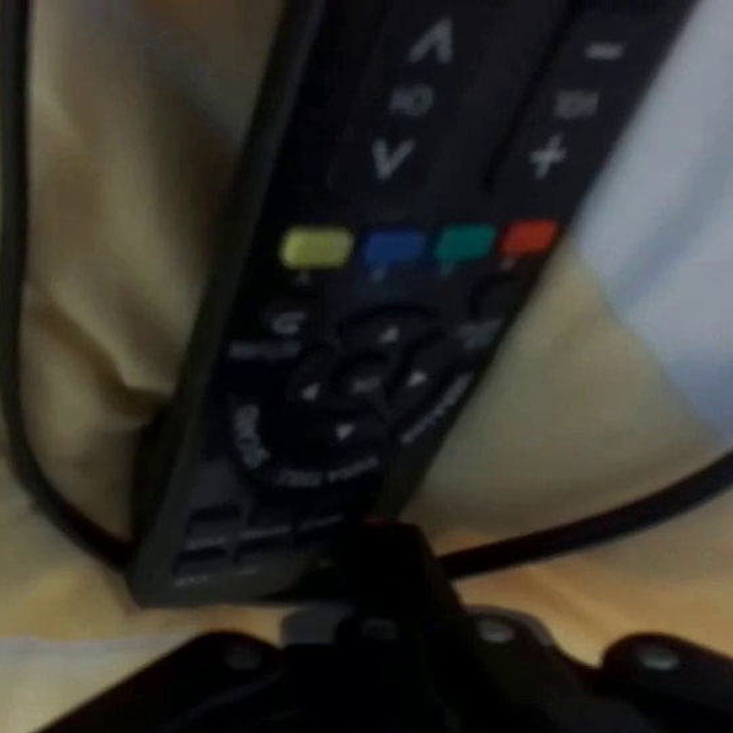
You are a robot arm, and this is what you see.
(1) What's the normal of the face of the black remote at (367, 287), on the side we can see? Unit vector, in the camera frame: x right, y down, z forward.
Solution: [0.38, 0.61, -0.70]
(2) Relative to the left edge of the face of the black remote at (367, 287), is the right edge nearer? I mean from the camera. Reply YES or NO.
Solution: NO
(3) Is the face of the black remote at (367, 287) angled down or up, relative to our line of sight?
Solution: Down.
